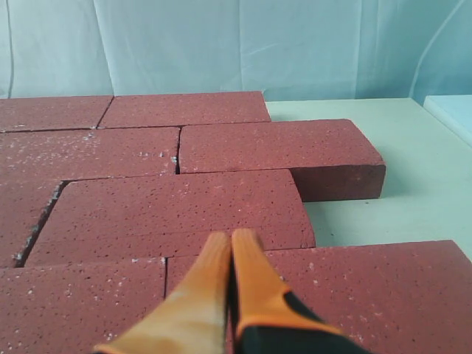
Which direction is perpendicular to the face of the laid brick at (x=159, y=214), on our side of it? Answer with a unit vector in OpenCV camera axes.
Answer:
[0.00, -0.81, -0.58]
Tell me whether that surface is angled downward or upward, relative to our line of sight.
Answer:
Up.
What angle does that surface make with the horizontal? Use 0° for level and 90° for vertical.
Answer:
1°.
